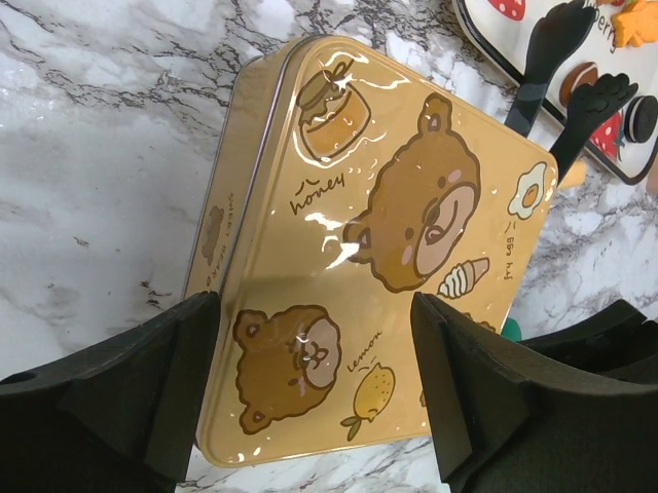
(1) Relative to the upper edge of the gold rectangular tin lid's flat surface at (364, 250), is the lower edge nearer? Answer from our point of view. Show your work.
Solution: Normal (right, down, forward): x=0.51, y=0.24, z=-0.83
Result: No
